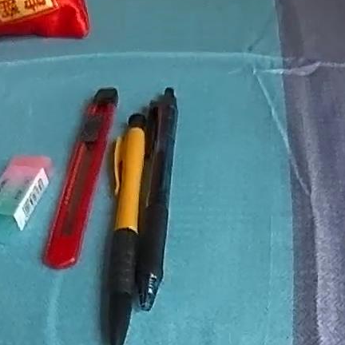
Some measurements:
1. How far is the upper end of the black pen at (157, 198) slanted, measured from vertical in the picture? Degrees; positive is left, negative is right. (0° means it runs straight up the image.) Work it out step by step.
Ends: upper (170, 88); lower (145, 310)
Result: -6
